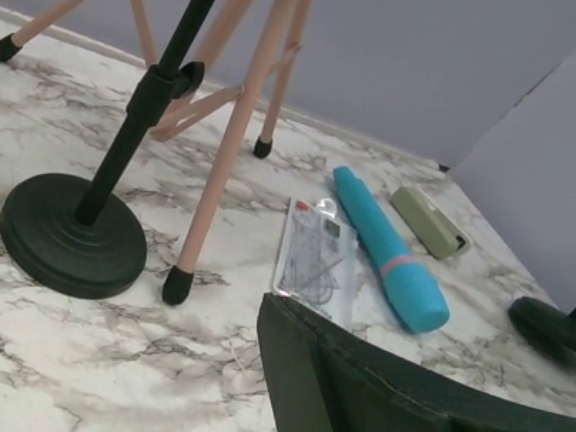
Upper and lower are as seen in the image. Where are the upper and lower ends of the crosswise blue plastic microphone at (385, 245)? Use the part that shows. (337, 167) and (435, 328)
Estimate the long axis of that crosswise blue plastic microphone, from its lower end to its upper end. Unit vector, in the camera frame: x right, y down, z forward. x=-0.27, y=-0.63, z=0.73
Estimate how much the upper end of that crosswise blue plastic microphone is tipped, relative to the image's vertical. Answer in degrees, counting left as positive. 31
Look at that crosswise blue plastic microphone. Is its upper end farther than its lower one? yes
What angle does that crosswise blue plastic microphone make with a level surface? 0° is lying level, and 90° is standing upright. 4 deg
